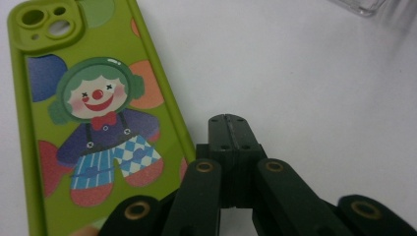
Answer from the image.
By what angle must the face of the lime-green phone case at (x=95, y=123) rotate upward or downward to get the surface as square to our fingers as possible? Turn it 38 degrees downward
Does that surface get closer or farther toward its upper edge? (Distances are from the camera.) Farther
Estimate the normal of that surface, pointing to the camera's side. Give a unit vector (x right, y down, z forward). (0.03, -0.35, -0.94)
